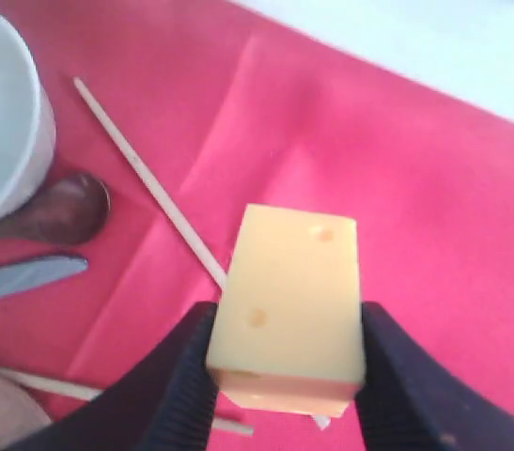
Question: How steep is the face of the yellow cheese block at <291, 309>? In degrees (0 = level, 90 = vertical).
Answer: 39 degrees.

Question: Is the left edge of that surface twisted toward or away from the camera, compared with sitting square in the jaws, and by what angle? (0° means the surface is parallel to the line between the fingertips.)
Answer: 3 degrees toward.

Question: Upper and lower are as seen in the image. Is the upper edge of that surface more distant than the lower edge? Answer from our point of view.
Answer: Yes.

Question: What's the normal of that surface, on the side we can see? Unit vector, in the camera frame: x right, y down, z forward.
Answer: x=0.03, y=-0.67, z=-0.75

